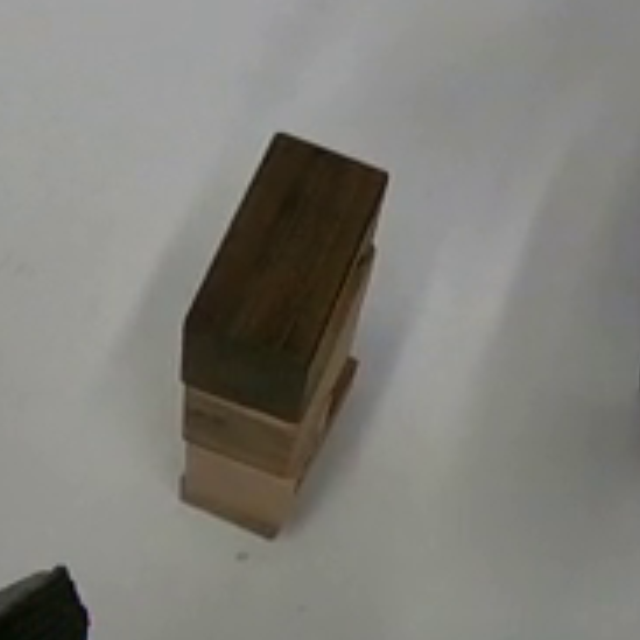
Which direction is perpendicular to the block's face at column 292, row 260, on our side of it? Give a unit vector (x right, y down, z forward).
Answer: x=0.10, y=-0.52, z=-0.85
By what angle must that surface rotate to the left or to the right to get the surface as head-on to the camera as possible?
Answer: Turn it to the left by 6°.
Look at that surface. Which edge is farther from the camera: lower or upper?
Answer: The upper edge.
